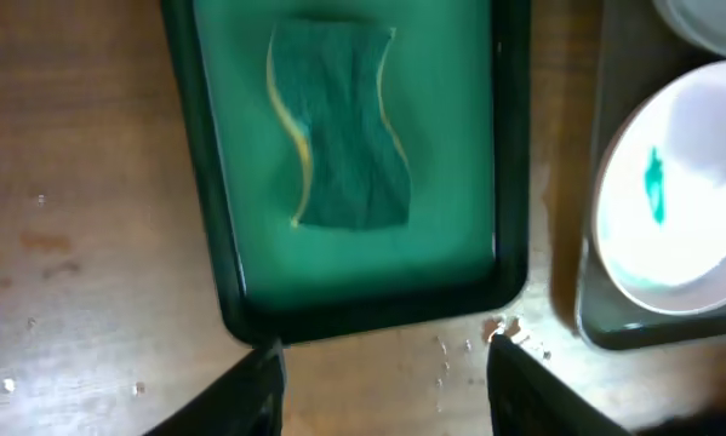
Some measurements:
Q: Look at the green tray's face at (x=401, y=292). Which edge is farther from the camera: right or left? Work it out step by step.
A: Normal (right, down, forward): (0.12, 0.23, -0.97)
Result: right
